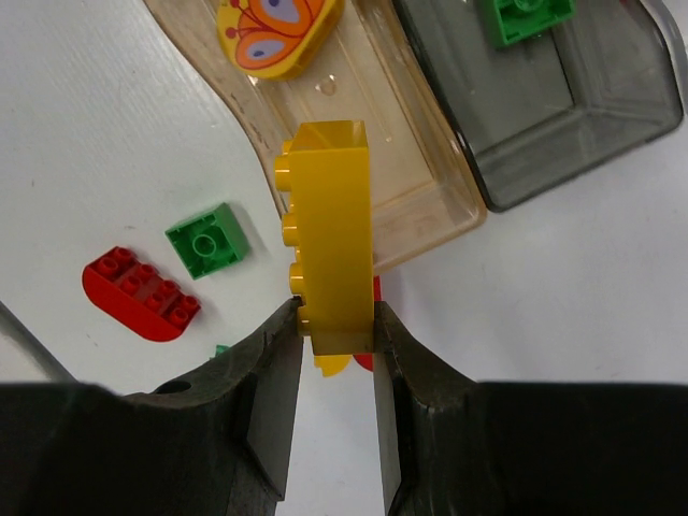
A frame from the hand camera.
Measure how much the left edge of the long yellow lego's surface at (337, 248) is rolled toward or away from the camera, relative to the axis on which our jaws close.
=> Toward by 3°.
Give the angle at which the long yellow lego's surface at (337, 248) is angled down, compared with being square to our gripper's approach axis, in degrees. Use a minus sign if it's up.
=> -17
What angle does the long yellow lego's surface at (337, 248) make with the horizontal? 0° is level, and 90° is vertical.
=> 11°.
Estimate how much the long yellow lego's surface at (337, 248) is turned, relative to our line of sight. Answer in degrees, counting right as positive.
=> 1
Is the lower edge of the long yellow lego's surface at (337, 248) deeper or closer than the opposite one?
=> Deeper.
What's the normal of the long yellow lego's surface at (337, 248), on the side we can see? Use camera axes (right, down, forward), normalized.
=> (0.02, 0.54, -0.84)
